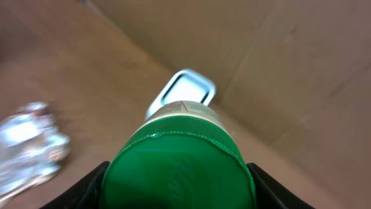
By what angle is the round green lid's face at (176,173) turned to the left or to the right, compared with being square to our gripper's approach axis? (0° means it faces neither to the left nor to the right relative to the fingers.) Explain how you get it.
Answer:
Normal (right, down, forward): (-0.03, 0.11, -0.99)
Fingers: (0.00, -0.42, 0.91)
Result: 2° to the left
